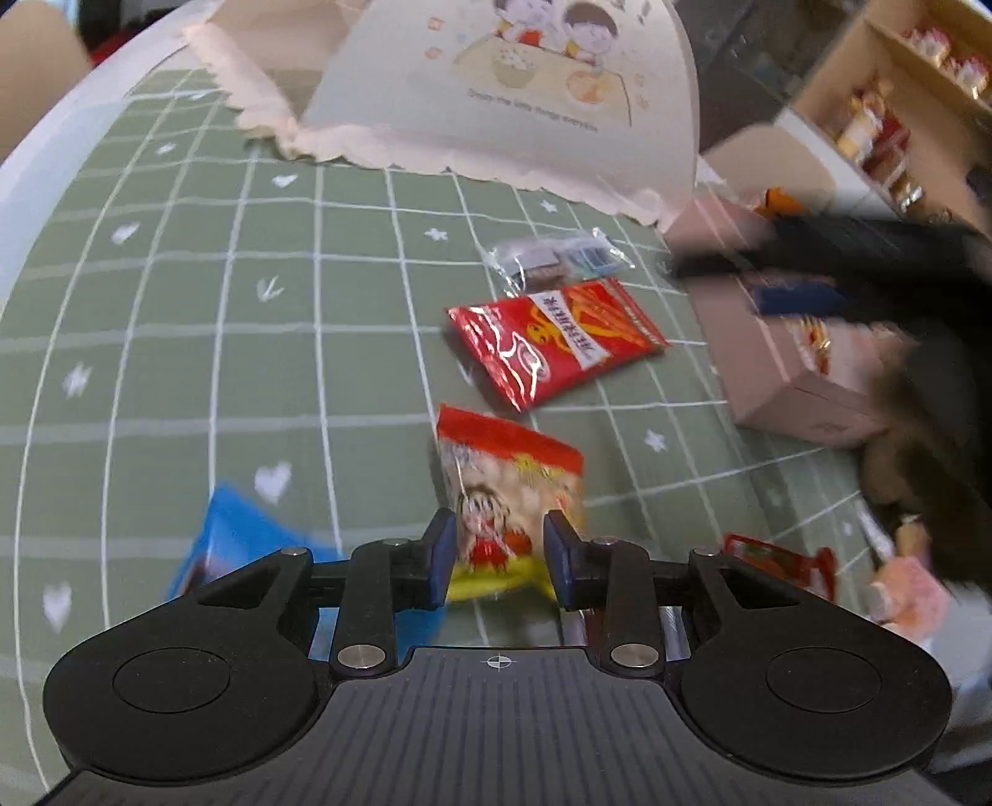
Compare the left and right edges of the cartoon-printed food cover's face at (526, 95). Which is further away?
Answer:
Right.
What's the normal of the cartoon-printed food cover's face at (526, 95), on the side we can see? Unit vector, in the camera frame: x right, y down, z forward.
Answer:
[0.34, 0.42, -0.84]
